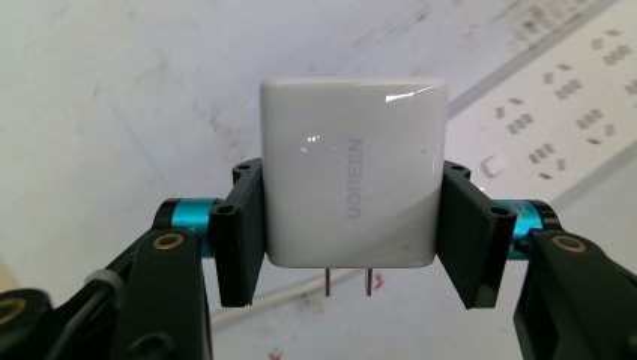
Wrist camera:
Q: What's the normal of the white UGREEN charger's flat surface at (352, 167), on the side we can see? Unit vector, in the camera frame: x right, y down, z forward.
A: [-0.01, 0.22, -0.97]
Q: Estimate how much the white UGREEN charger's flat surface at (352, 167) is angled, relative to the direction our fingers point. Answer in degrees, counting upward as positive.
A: 6
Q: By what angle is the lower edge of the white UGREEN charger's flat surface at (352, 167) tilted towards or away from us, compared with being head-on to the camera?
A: 11 degrees away from us
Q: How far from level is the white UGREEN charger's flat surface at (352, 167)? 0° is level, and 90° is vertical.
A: 18 degrees
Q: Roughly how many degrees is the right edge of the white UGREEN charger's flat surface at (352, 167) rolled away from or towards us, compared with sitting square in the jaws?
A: 1 degree towards us
